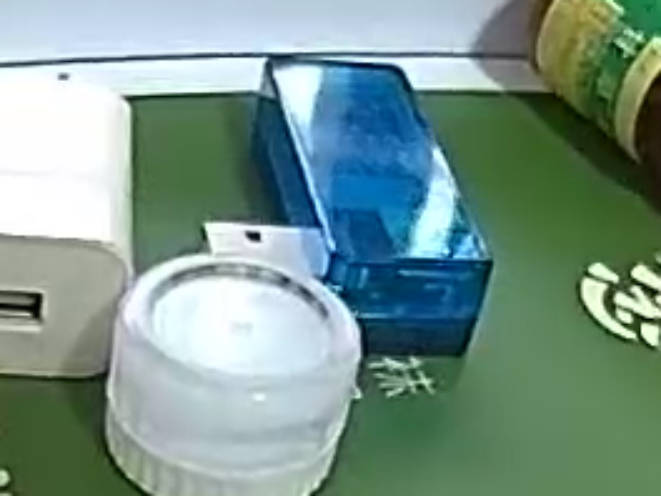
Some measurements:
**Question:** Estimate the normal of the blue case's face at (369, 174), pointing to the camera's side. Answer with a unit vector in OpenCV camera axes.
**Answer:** x=0.15, y=-0.80, z=-0.58

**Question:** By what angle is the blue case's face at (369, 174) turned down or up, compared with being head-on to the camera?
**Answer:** Up by 57°

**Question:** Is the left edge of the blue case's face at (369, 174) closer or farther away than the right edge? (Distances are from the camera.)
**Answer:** Closer

